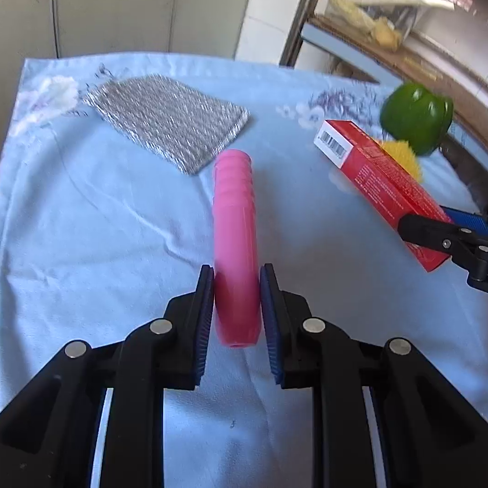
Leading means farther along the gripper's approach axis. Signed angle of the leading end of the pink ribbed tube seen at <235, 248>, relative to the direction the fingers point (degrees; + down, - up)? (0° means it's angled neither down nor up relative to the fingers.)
-39
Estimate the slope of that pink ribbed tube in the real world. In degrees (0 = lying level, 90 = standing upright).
2 degrees
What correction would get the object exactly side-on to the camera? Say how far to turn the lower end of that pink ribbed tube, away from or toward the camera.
turn it away from the camera by 30 degrees
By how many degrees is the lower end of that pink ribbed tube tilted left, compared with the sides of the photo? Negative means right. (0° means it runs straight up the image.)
-2
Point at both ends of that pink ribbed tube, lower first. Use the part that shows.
<239, 347> and <232, 149>
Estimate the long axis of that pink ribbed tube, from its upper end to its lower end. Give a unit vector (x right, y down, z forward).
[0.05, 0.89, -0.46]
